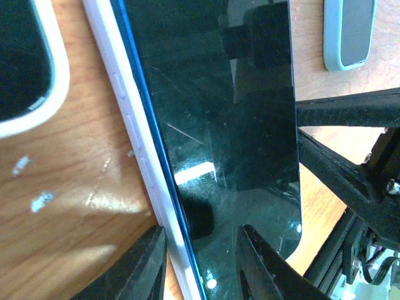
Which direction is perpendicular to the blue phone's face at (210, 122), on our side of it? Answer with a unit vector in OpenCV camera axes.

x=0.60, y=0.17, z=-0.78

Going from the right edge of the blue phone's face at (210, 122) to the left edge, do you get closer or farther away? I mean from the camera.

closer

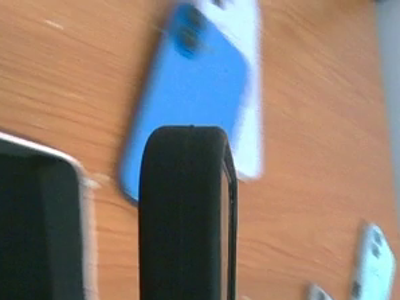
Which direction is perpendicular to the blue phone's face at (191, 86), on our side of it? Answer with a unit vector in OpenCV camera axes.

x=0.69, y=-0.29, z=-0.66

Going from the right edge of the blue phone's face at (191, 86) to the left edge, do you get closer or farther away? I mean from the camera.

closer

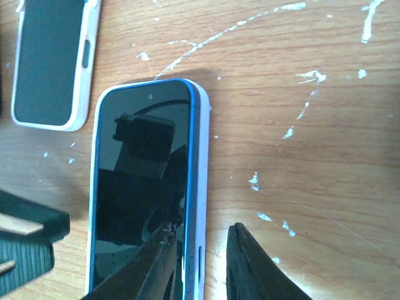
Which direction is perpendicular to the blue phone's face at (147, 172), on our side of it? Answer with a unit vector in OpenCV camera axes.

x=-0.45, y=-0.03, z=-0.89

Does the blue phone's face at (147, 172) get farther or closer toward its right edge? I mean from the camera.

closer

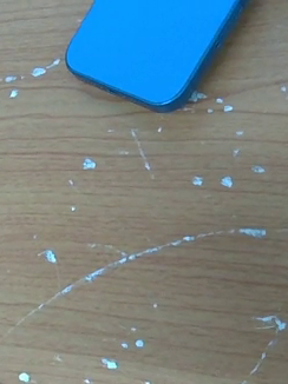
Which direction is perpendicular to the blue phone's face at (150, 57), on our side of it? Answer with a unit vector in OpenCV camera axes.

x=-0.42, y=-0.33, z=-0.85

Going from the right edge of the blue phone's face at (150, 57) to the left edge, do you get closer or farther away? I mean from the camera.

farther away

